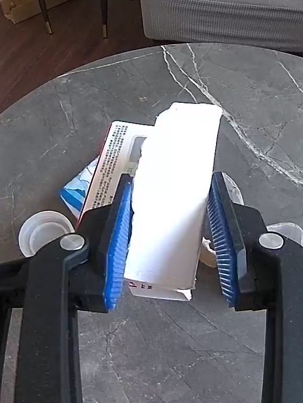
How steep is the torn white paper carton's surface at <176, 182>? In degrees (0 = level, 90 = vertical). 11 deg
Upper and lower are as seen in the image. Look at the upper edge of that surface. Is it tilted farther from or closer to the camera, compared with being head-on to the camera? Farther from the camera
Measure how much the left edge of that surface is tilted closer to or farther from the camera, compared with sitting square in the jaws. 0 deg
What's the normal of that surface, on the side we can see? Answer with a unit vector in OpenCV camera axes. x=-0.04, y=-0.32, z=-0.95
